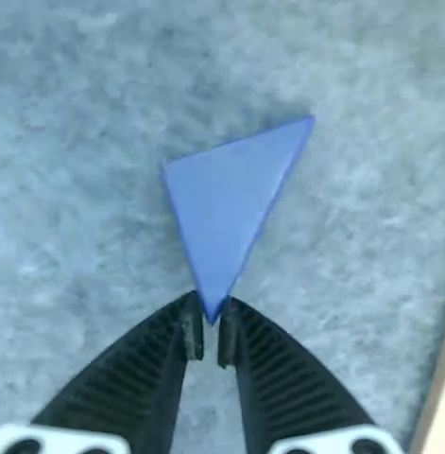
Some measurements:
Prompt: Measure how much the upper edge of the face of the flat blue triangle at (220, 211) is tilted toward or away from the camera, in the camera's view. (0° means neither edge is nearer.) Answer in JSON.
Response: {"direction": "toward", "degrees": 2}

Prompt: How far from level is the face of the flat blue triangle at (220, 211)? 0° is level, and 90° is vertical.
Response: 8°

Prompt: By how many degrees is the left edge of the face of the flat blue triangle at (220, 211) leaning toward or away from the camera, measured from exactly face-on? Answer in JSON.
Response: {"direction": "away", "degrees": 5}

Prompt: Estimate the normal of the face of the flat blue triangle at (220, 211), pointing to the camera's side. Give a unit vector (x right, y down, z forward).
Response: x=-0.09, y=0.06, z=-0.99

